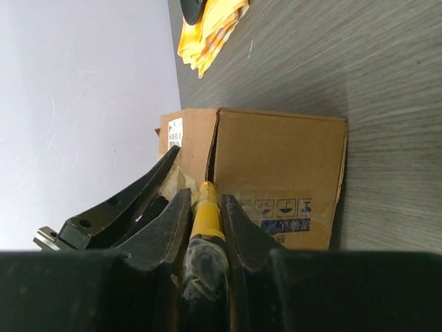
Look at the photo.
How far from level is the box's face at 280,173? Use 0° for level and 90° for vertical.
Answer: 88 degrees
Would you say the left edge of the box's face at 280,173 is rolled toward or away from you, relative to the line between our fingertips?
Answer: toward
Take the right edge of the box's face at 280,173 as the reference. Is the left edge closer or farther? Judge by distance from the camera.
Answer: closer
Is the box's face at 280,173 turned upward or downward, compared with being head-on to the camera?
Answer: down
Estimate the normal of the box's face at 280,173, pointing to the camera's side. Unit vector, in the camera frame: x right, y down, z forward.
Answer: [0.28, 0.26, -0.92]
